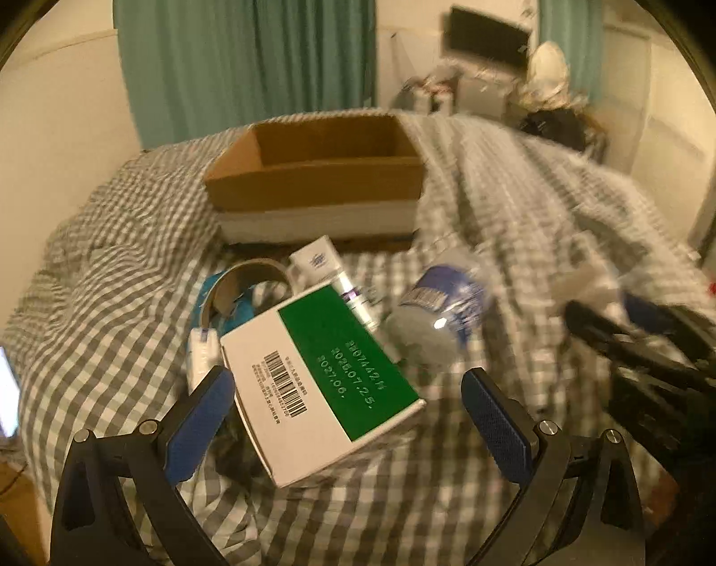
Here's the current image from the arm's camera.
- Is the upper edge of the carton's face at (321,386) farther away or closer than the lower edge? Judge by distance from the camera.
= Farther away.
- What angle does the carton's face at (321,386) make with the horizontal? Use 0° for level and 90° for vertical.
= 3 degrees.
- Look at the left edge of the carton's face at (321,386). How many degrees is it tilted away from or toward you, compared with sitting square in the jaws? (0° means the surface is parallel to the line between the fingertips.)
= 7 degrees away from me.
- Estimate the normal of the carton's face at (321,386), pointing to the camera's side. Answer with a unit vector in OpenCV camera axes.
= (-0.07, -0.65, -0.76)
